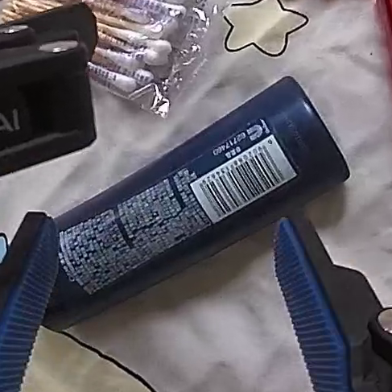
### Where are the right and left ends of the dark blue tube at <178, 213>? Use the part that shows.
<322, 119> and <29, 298>

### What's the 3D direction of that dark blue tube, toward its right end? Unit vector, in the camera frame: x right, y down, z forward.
(0.82, -0.51, -0.25)

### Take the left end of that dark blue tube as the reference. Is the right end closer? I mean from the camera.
yes

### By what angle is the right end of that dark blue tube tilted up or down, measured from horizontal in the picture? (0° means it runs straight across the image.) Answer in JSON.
{"direction": "up", "degrees": 31}

